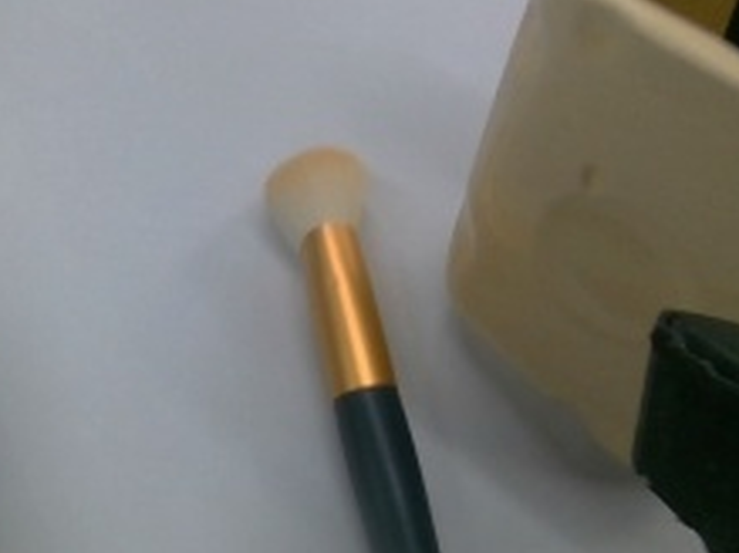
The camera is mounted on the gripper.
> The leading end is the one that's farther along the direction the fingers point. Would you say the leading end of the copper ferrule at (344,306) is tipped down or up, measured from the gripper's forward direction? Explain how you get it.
Ends: upper (324,224); lower (365,390)
Axis, lower to upper (right, down, forward): x=-0.24, y=-0.88, z=0.41
Fingers: x=-0.17, y=-0.28, z=0.94
Result: Up
